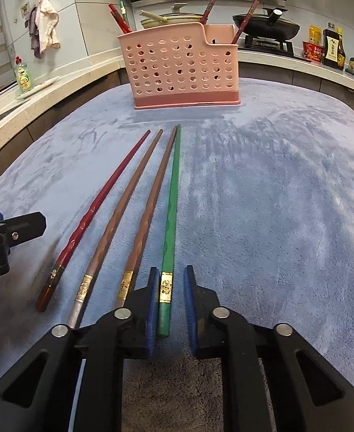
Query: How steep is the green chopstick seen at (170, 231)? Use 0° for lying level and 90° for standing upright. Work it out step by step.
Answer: Ends: lower (162, 337); upper (179, 124)
Axis, upper to lower (right, down, forward): (-0.04, 0.75, -0.66)
Up: (-0.13, -0.64, -0.76)
Result: 1°
